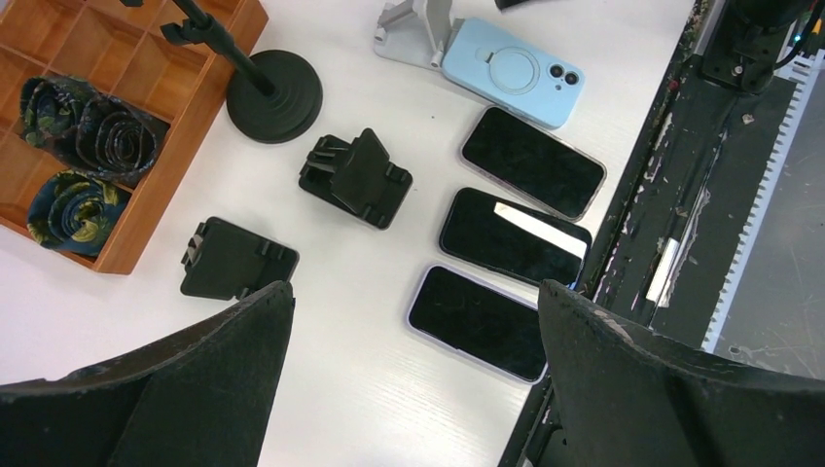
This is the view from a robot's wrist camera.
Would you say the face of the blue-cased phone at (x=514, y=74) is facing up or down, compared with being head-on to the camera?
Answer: up
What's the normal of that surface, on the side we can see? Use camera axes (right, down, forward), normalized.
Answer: [0.02, -0.09, -1.00]
